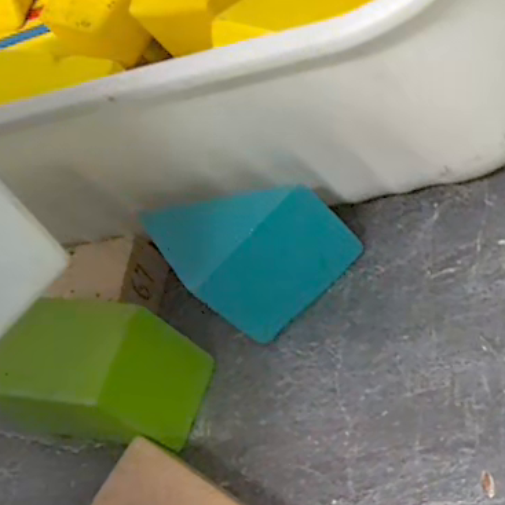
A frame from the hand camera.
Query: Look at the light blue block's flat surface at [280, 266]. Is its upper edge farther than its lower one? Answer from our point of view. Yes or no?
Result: no
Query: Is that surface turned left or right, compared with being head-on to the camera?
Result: right
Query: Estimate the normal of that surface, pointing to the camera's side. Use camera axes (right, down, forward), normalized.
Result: [0.35, 0.47, -0.81]
